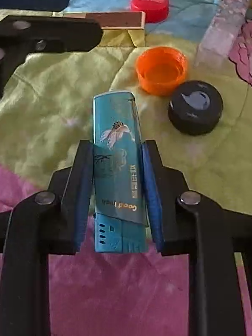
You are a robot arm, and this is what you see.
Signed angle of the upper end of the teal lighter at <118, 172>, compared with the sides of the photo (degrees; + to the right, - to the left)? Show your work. Ends: upper <117, 91>; lower <120, 252>
Result: -1
